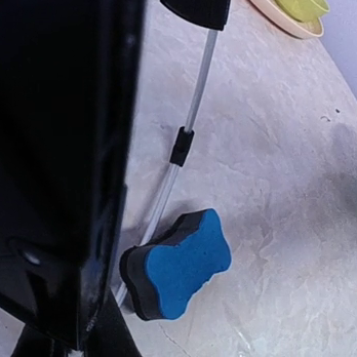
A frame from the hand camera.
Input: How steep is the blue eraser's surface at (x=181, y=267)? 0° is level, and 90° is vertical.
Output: 10 degrees
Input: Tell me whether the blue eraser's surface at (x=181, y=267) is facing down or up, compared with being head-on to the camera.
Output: up
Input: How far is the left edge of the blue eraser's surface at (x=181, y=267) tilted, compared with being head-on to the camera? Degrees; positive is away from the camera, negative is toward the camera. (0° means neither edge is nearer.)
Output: -47
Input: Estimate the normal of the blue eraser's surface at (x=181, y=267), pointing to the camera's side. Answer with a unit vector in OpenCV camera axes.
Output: x=0.70, y=-0.36, z=-0.61
